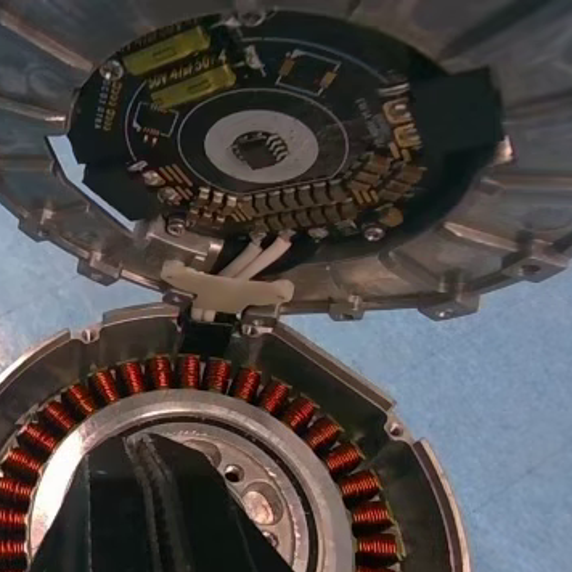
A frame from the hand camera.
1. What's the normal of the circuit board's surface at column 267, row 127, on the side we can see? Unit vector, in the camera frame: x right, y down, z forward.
x=-0.13, y=0.87, z=-0.48
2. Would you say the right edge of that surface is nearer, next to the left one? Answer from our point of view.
Yes
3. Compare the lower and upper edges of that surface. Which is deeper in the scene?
The lower edge
